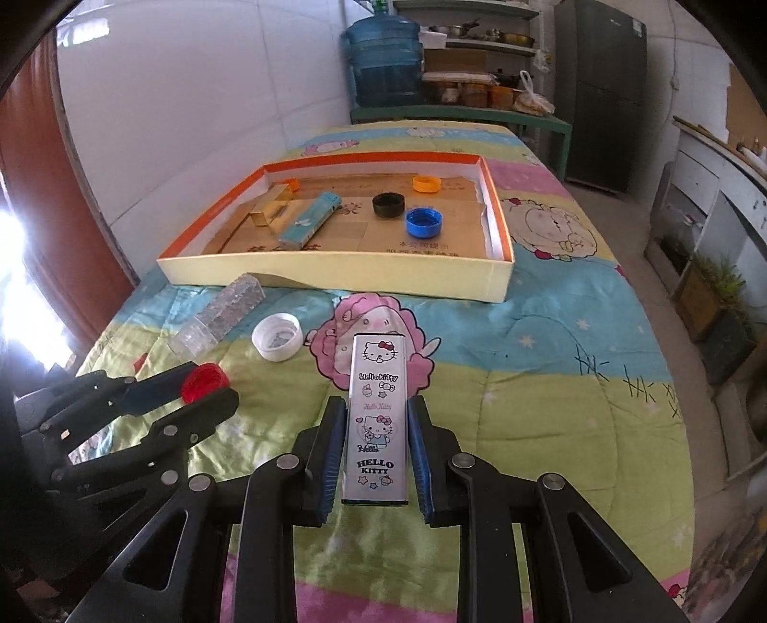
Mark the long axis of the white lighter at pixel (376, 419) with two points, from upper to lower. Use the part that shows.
(377, 333) and (375, 505)
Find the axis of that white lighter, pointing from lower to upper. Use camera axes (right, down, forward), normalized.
[0.00, -0.77, 0.64]
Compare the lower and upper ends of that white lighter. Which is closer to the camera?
Lower
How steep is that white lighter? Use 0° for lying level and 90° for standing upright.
4 degrees
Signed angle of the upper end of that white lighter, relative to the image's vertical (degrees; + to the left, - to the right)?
-1
